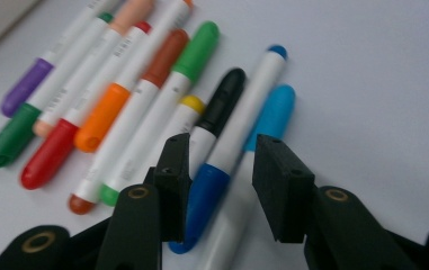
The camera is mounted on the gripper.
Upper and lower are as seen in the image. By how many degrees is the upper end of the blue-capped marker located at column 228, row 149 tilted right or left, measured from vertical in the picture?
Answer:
right by 26°
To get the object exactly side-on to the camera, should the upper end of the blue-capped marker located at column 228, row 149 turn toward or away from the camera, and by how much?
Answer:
turn it toward the camera by 21°
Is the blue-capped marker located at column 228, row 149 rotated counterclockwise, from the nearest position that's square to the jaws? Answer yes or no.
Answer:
no
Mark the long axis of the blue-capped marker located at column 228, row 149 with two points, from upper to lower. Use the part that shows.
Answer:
column 279, row 45 and column 177, row 253
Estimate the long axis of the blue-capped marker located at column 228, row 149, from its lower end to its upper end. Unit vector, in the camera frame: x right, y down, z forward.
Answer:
x=0.44, y=-0.84, z=0.32
